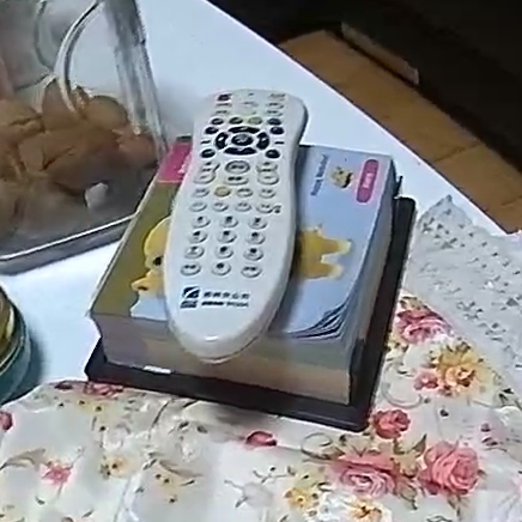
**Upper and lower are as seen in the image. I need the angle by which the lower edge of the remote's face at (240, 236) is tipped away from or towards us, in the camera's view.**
51 deg towards

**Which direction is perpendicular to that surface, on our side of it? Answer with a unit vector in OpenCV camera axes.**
[-0.05, -0.76, -0.65]

